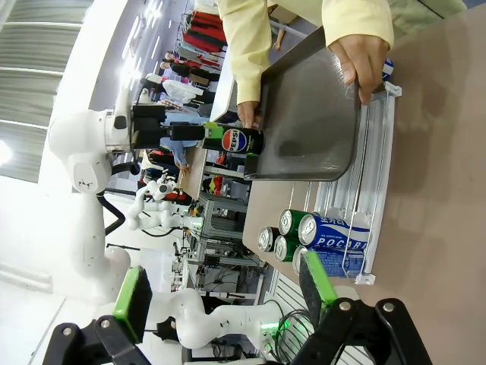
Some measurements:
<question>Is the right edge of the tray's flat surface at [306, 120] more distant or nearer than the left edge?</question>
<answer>nearer</answer>
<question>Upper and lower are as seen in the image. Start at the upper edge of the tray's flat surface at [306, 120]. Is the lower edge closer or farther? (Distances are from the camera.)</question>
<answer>closer</answer>
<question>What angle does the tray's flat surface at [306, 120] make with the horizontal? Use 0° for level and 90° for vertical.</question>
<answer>2°</answer>
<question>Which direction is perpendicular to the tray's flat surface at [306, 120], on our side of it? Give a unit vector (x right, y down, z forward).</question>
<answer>(-0.91, -0.18, -0.36)</answer>
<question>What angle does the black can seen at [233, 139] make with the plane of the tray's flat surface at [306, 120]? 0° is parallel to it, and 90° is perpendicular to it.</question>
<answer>75°</answer>
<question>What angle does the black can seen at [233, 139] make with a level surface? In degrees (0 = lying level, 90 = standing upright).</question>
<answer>74°</answer>
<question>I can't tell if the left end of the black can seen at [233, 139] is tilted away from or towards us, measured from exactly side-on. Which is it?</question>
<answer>towards us</answer>
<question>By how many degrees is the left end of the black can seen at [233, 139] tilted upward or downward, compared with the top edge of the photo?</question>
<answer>11° upward</answer>
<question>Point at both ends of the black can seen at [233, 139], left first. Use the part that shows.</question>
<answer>[202, 133] and [263, 145]</answer>
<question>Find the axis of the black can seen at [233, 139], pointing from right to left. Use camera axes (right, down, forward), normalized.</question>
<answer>(-0.82, -0.07, -0.57)</answer>
